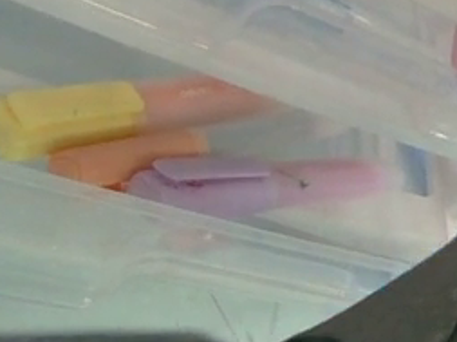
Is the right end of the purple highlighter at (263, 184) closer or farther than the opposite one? Farther
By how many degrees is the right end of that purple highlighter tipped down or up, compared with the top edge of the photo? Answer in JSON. {"direction": "up", "degrees": 2}
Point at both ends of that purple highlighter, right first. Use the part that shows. (383, 179) and (127, 189)
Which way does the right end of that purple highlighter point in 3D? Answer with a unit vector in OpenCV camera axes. (0.80, -0.01, 0.59)
